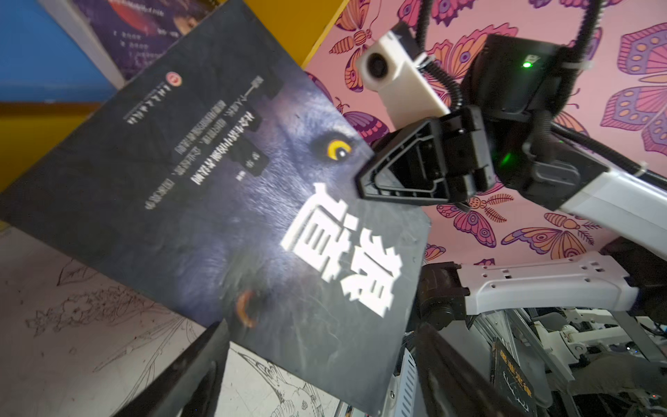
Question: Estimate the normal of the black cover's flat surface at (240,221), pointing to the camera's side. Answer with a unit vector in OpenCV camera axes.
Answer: [0.56, -0.14, -0.82]

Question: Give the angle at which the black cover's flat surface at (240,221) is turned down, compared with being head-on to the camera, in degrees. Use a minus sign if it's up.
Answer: -6

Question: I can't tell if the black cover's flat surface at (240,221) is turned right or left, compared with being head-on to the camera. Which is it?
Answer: Right.

